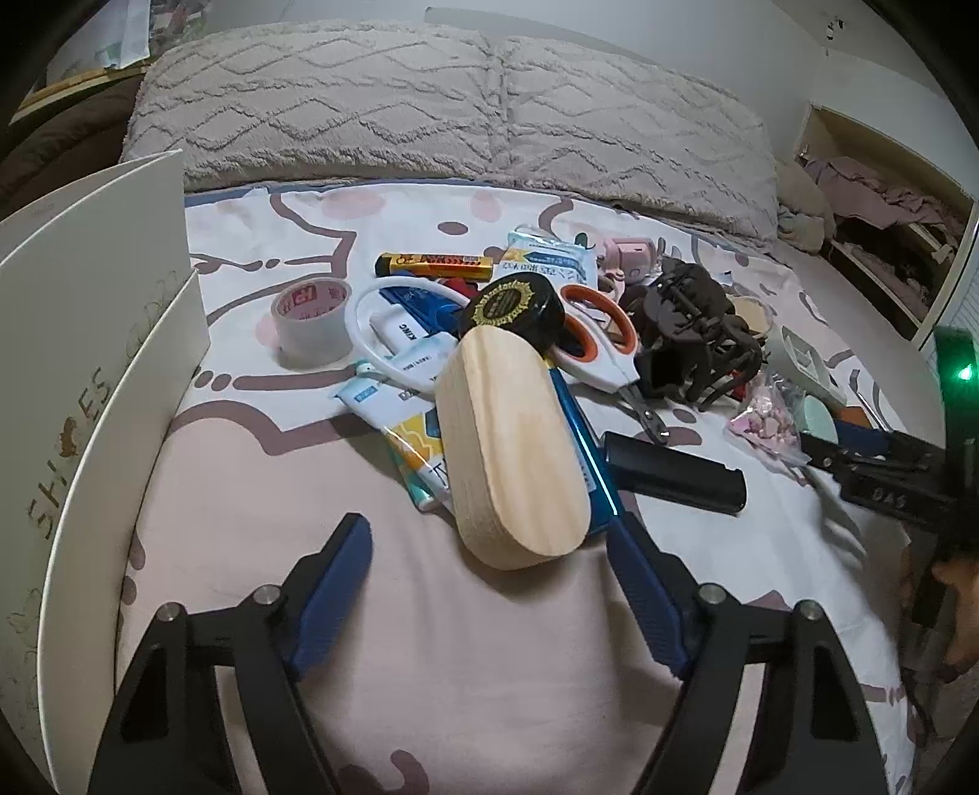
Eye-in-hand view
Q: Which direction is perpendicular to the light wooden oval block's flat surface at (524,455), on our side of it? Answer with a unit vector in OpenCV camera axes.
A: x=0.46, y=-0.51, z=-0.73
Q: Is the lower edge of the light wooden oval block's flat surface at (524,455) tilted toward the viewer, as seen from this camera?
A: Yes
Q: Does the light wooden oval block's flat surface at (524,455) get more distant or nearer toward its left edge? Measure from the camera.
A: Nearer
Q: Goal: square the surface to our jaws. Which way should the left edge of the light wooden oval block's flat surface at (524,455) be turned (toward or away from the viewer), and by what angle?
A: Turn it away from the viewer by 26°
